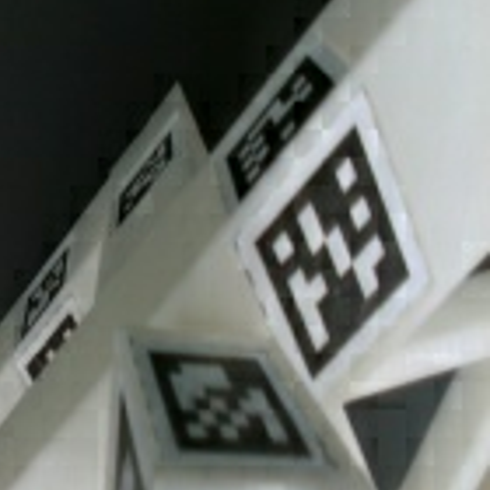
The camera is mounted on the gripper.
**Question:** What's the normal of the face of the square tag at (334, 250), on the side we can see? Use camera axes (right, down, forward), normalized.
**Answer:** [0.14, 0.36, -0.92]

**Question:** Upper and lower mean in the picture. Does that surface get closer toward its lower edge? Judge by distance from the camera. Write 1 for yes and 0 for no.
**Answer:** 0

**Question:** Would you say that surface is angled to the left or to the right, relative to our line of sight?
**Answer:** to the right

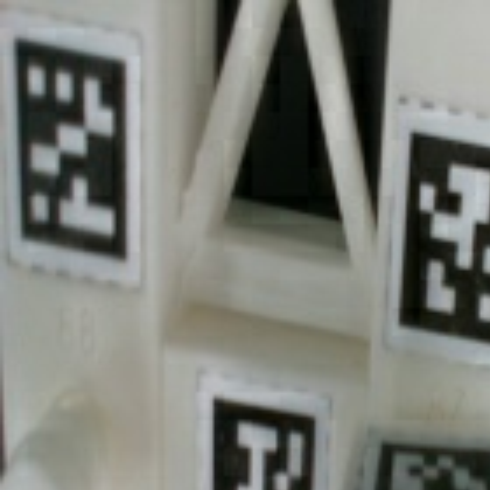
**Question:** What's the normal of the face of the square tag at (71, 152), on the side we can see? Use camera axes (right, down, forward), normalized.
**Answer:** [-0.22, 0.17, -0.96]

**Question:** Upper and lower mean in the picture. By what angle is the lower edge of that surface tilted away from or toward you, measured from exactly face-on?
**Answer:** away from me by 7 deg

